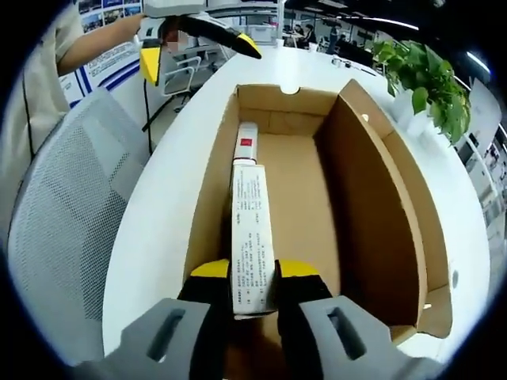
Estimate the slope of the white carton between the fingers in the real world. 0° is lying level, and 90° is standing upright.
3 degrees.
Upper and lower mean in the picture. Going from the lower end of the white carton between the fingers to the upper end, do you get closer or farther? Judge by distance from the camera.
Farther.
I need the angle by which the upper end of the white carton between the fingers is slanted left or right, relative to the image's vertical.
2 degrees left.
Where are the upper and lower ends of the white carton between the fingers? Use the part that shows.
(249, 164) and (254, 318)
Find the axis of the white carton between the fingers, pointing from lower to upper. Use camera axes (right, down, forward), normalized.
(-0.03, -0.80, 0.60)
